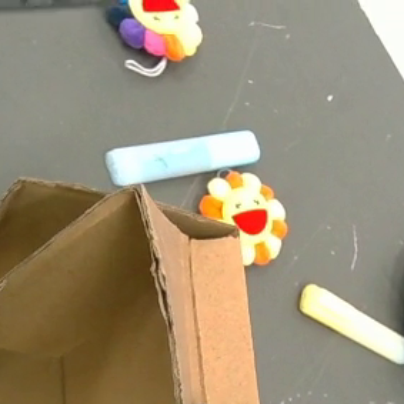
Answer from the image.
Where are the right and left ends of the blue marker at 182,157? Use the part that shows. 259,146 and 107,168
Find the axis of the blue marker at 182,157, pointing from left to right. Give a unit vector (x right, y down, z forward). [0.80, -0.15, 0.58]
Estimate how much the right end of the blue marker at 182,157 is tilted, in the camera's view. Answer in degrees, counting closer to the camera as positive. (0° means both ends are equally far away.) -35
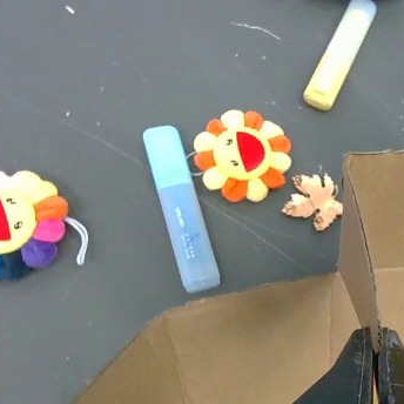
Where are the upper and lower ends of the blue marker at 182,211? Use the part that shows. 158,127 and 204,289
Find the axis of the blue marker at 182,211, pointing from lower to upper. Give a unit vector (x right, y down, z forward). [-0.23, -0.88, 0.41]
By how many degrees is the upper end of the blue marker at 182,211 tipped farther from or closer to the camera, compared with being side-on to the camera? Farther by 24°.
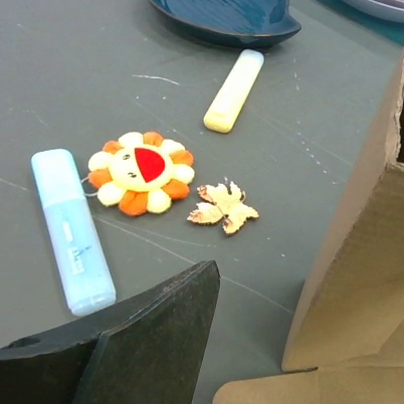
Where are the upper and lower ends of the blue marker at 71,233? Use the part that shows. 49,150 and 93,312
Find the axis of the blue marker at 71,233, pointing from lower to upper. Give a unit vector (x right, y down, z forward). [-0.33, -0.76, 0.56]
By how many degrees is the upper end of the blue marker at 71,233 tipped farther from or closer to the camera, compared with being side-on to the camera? Farther by 37°.
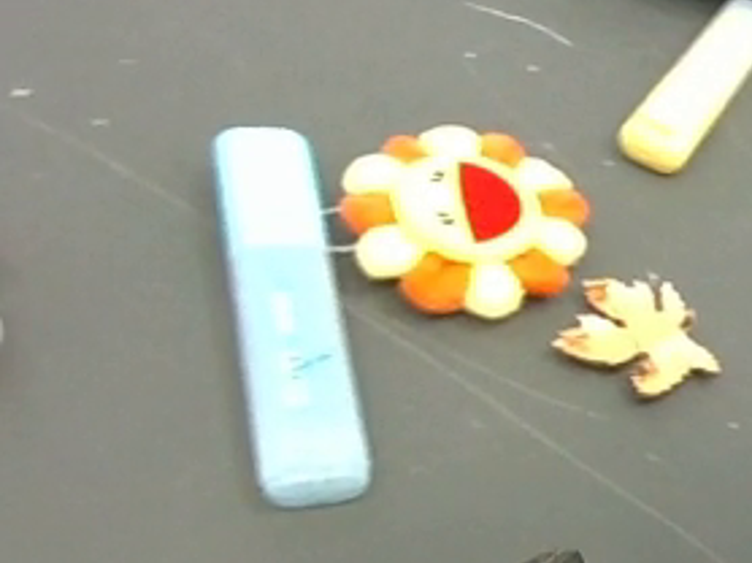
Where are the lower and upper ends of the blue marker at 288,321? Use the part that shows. 321,505 and 254,128
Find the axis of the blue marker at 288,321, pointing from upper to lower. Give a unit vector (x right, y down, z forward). [0.14, 0.75, -0.65]
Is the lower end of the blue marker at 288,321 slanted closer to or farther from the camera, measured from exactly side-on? Closer.
